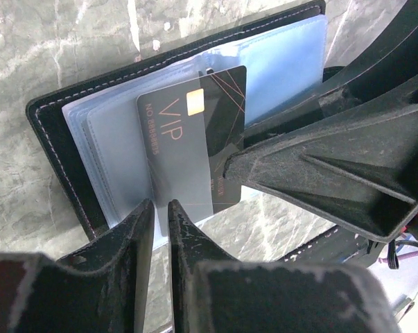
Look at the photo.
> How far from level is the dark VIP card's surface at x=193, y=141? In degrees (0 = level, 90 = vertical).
5°
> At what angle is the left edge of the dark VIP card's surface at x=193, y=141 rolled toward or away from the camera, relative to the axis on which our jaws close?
Toward by 26°
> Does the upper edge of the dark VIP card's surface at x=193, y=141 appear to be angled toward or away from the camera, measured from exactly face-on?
Toward
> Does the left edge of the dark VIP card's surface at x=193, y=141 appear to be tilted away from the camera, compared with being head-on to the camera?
No
